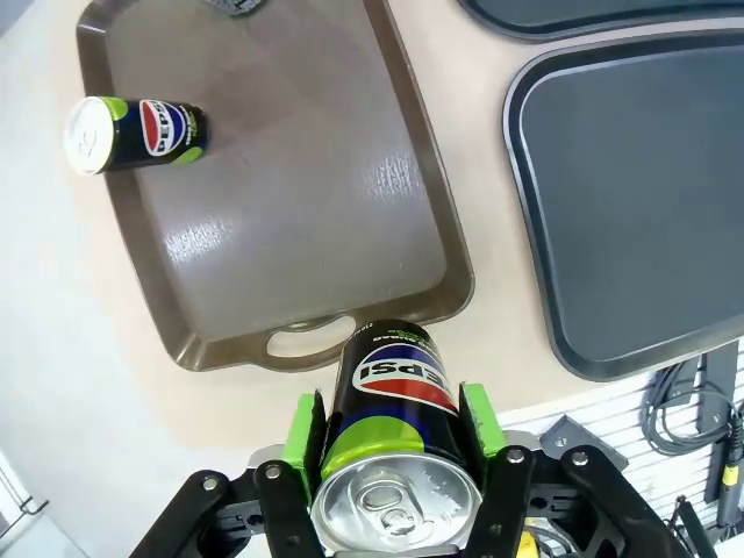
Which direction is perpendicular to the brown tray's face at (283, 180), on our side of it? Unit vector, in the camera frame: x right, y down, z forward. [-0.18, 0.29, -0.94]
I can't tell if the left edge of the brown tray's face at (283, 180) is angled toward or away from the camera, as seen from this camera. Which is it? Away
